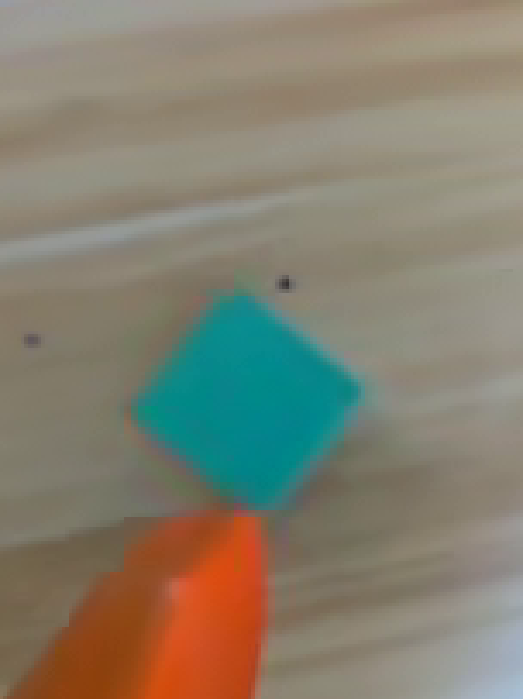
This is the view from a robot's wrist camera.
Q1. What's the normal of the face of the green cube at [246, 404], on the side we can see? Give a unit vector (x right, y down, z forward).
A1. [-0.14, -0.10, -0.99]

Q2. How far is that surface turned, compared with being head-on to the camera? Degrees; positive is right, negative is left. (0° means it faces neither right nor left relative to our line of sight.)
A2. -9

